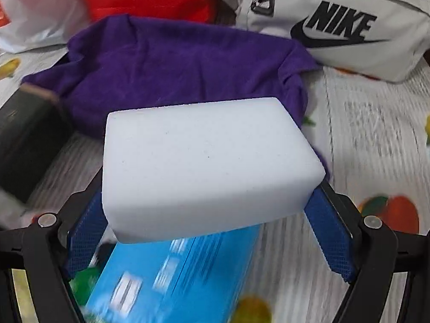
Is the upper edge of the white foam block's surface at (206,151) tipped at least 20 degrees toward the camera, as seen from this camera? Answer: no
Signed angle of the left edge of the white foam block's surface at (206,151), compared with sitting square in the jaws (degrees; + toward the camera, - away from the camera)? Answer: 4
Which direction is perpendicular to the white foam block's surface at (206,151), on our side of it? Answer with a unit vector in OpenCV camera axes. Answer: x=0.08, y=-0.65, z=-0.76
